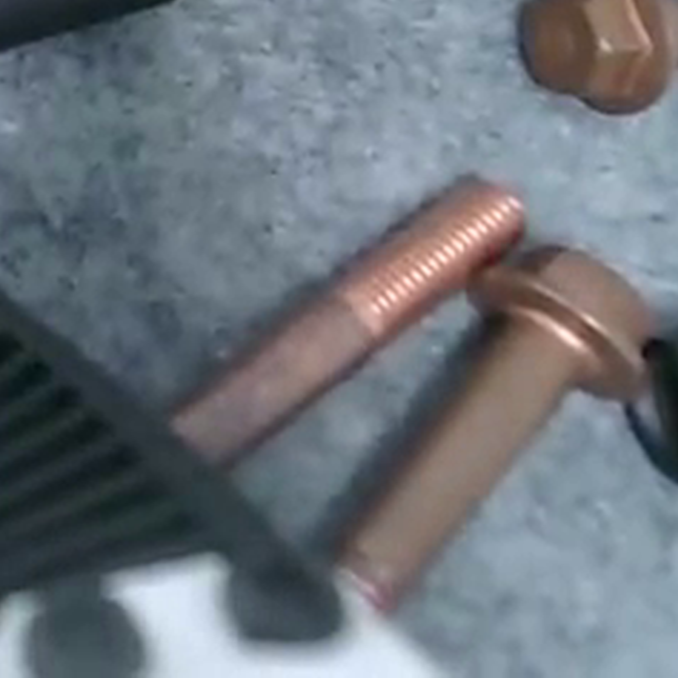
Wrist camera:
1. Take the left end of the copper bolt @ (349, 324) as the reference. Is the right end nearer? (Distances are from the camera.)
no
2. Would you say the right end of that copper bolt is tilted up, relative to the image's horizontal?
yes
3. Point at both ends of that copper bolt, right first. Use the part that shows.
(515, 194) and (190, 449)
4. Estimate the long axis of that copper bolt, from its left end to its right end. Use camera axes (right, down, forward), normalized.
[0.68, -0.56, 0.47]
